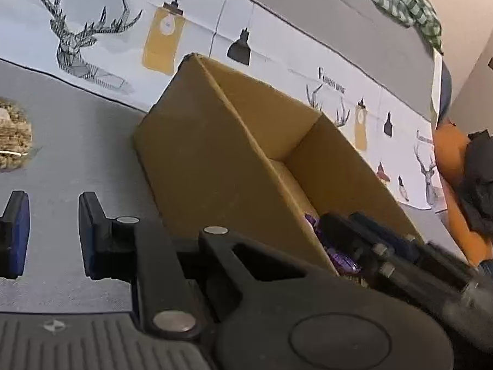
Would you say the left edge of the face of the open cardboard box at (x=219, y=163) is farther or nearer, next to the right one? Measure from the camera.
farther
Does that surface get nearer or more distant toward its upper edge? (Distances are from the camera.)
more distant
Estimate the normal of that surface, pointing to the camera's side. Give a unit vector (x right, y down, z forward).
x=-0.66, y=-0.19, z=-0.73
